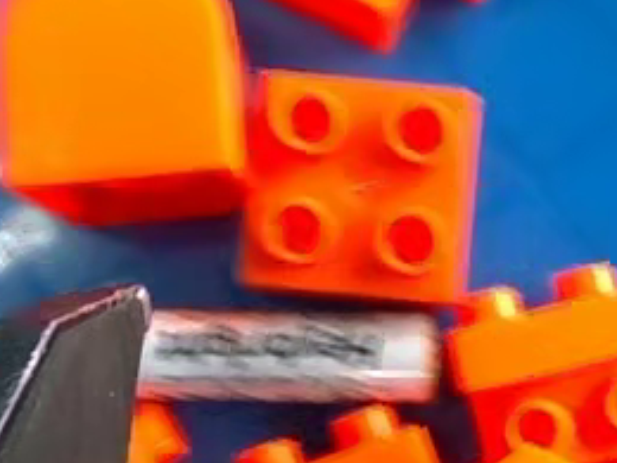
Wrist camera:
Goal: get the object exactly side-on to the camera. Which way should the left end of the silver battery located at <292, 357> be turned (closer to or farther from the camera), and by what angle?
Turn it 4 deg closer to the camera
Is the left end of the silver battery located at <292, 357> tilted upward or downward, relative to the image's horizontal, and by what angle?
0 deg
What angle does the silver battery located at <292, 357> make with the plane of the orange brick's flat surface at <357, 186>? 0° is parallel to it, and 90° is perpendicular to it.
2 deg
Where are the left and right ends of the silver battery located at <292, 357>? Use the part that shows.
<141, 357> and <440, 358>
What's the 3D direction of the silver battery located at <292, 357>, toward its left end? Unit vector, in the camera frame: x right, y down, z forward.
x=-1.00, y=0.00, z=0.05
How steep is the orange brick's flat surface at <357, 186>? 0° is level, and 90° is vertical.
6 deg
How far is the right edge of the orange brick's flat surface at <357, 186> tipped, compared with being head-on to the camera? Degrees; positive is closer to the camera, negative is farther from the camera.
2
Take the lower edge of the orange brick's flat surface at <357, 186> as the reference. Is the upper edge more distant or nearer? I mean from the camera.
More distant
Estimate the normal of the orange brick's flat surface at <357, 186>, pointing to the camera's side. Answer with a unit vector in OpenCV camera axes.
x=-0.08, y=-0.10, z=-0.99
